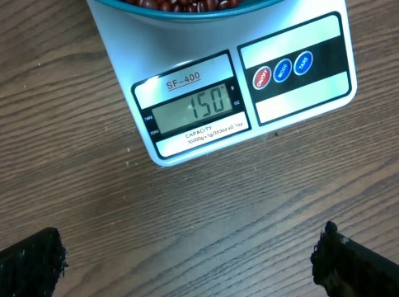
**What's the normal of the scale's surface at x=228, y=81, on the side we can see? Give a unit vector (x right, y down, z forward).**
x=0.07, y=0.29, z=-0.95

